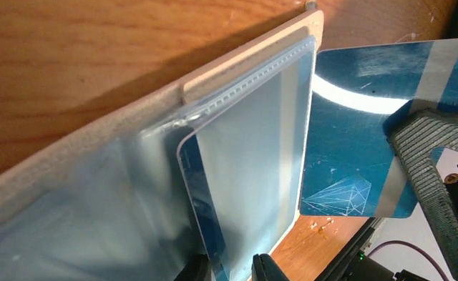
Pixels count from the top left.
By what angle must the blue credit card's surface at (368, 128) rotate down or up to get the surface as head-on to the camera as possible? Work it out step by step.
Normal (right, down, forward): x=-0.09, y=0.53, z=-0.84
Result: Turn it up by 32°.
